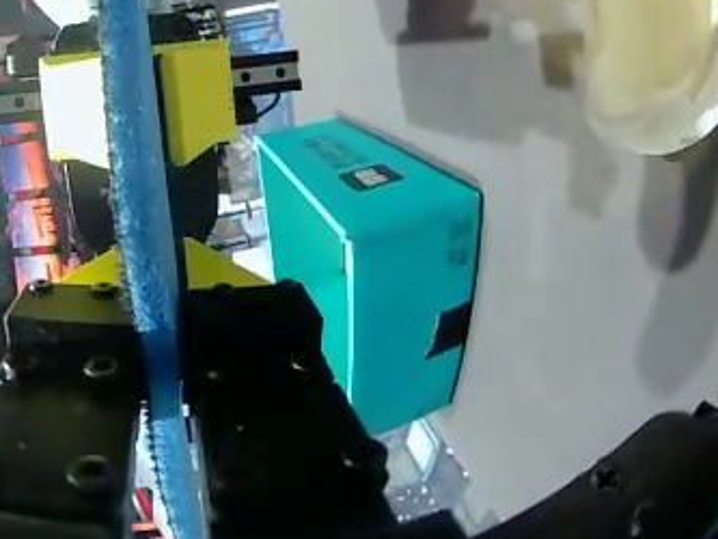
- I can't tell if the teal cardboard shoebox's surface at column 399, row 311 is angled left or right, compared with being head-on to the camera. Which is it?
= Right.
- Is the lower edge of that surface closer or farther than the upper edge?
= Farther.
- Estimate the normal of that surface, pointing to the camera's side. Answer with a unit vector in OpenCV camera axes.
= (0.42, 0.46, -0.78)
